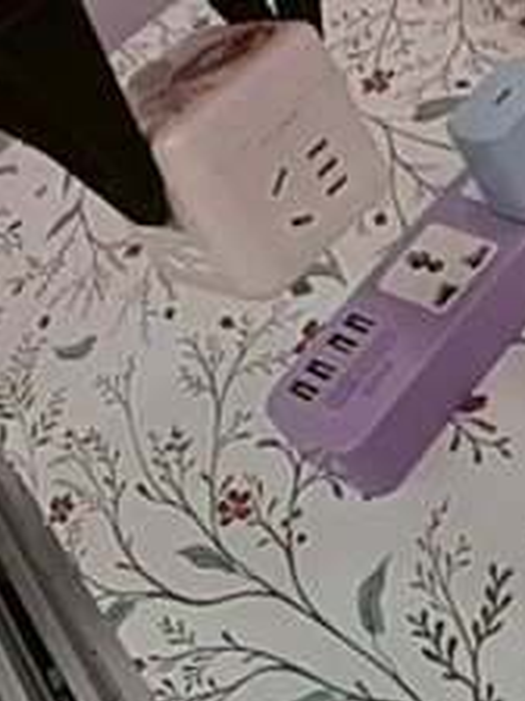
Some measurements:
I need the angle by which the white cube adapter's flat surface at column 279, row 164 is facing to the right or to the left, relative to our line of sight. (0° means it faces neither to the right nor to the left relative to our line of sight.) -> right by 37 degrees
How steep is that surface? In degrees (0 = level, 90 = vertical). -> 84 degrees
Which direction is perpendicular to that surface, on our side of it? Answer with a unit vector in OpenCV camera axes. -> [0.59, 0.20, -0.78]
